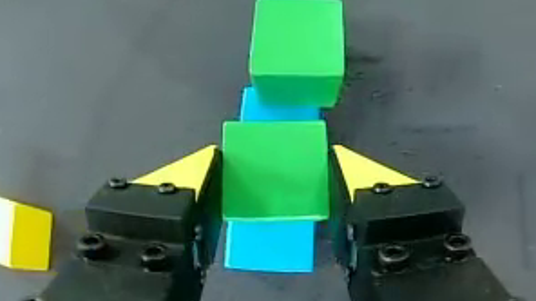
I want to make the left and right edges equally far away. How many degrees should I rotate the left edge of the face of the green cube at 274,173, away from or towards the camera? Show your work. Normal (right, down, forward): [-0.03, -0.21, -0.98]
Result: turn it 1° towards the camera
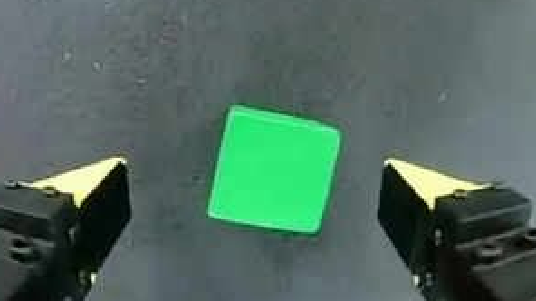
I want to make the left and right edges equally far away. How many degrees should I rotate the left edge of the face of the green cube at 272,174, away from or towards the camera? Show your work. Normal (right, down, forward): [0.08, 0.17, -0.98]
Result: turn it 5° away from the camera
